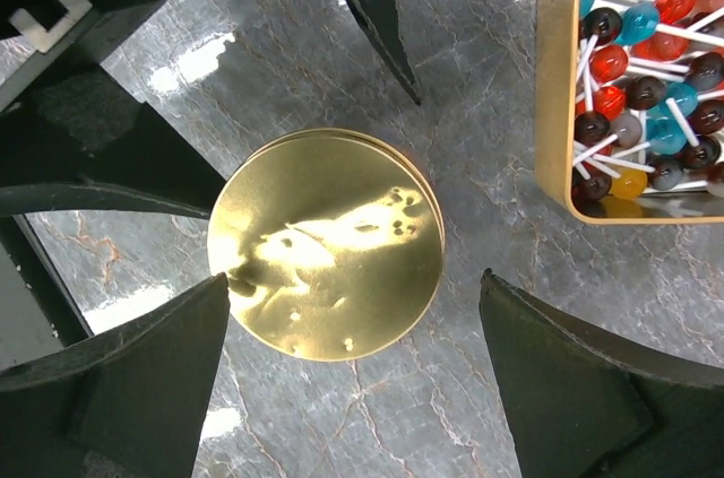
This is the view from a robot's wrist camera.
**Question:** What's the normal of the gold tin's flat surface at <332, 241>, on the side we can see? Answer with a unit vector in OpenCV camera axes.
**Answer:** x=-0.07, y=0.25, z=-0.97

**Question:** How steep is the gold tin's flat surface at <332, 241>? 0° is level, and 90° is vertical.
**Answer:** 4°

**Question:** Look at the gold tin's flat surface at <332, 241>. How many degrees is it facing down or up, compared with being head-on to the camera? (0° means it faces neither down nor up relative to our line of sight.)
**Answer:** 15° down

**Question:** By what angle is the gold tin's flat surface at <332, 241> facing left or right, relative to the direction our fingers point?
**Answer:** 6° left

